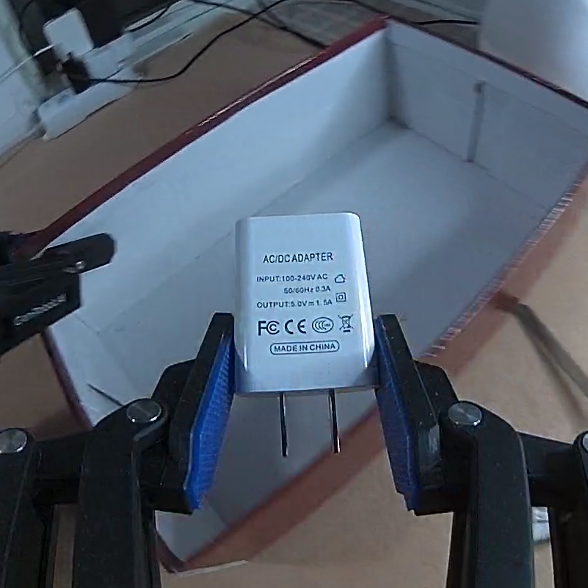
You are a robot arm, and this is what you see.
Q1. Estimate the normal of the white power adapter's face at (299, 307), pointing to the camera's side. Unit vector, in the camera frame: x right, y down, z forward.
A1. x=-0.04, y=-0.36, z=-0.93

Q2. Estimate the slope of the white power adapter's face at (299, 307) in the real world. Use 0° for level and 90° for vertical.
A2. 10°

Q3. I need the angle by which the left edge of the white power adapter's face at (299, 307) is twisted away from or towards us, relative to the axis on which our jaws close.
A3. 2° away from us

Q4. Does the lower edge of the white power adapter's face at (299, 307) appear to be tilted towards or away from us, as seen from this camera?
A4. towards us

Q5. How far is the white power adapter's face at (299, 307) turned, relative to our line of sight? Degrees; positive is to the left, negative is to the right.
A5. 2

